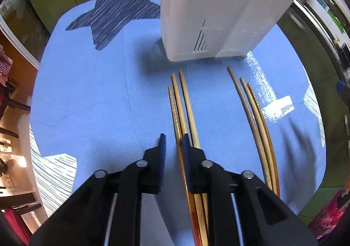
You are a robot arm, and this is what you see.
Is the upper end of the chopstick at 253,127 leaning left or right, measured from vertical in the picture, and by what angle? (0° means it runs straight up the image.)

19 degrees left.

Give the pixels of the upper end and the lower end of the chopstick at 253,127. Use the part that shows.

227,66 and 269,190

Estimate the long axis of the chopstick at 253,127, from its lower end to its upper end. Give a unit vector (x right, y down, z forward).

x=-0.31, y=-0.94, z=0.14

